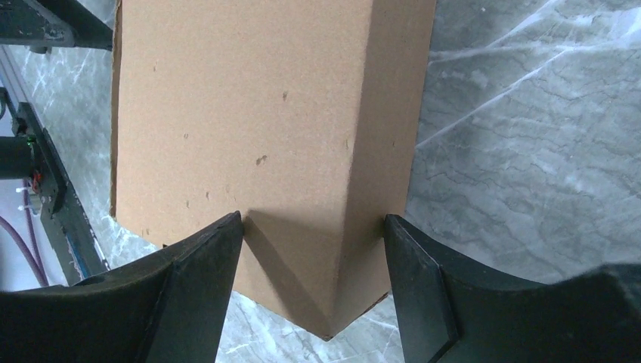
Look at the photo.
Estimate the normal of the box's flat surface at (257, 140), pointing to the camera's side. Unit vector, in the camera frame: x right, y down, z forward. x=-0.58, y=0.05, z=-0.81
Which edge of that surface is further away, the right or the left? Left
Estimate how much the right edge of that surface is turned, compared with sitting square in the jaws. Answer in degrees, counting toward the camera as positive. 34
